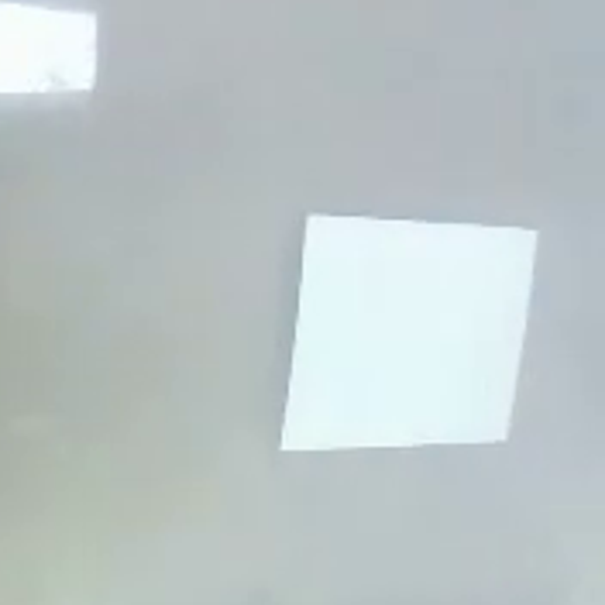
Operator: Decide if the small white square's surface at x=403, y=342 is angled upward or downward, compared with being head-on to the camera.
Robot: down
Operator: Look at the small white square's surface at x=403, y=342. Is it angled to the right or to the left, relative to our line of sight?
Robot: right
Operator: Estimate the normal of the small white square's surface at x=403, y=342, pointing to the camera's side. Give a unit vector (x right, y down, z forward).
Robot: (0.56, 0.26, -0.78)
